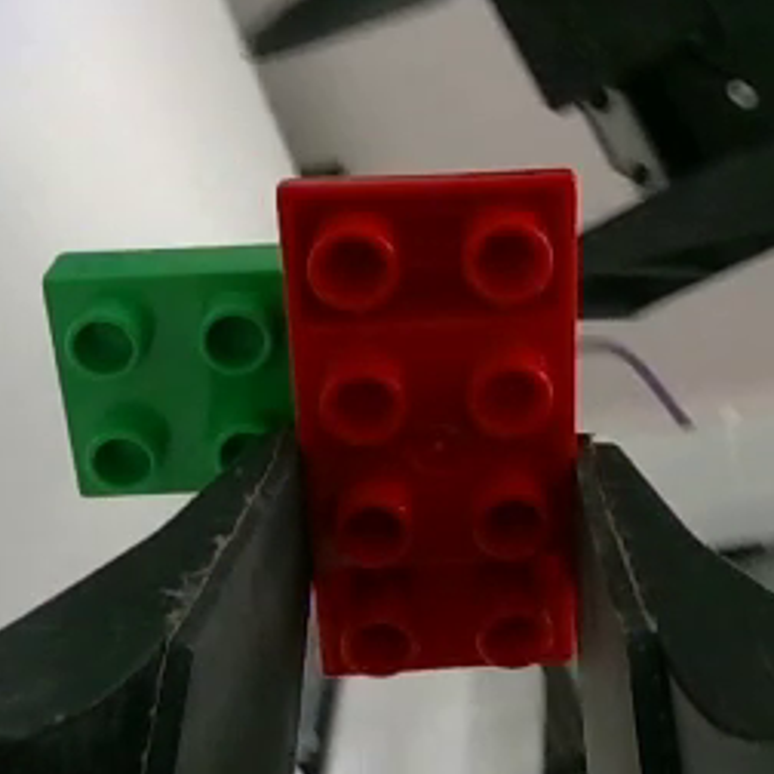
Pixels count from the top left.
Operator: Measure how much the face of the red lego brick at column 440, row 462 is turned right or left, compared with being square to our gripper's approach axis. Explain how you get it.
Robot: Normal (right, down, forward): [-0.01, 0.38, -0.92]
Fingers: [0.05, -0.80, 0.59]
Result: 5° right
